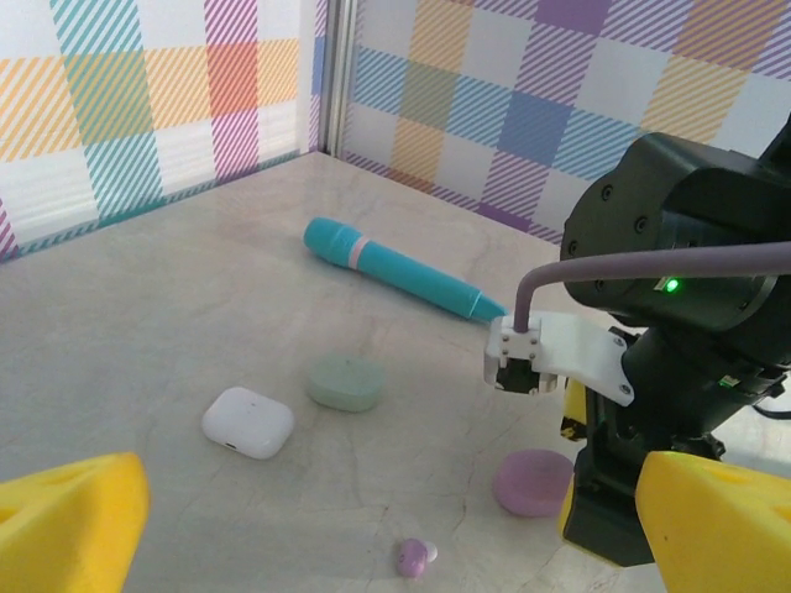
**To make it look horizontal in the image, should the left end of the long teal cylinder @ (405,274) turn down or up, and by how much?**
Turn it down by 24°

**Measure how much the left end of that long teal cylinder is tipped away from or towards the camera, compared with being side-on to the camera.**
Away by 13°

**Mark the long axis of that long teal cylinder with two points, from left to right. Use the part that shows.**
(305,230) and (505,318)

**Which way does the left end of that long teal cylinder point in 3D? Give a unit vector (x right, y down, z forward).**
x=-0.89, y=-0.41, z=0.21

